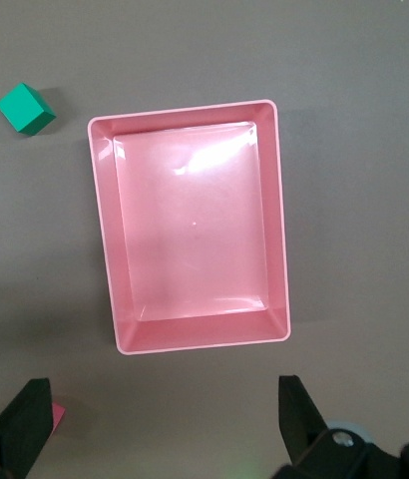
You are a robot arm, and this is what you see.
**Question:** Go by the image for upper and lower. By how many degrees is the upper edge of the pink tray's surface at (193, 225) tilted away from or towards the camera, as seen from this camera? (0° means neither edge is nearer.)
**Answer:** 7 degrees towards

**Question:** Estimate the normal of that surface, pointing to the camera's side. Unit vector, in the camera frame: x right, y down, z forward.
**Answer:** x=0.01, y=0.16, z=-0.99

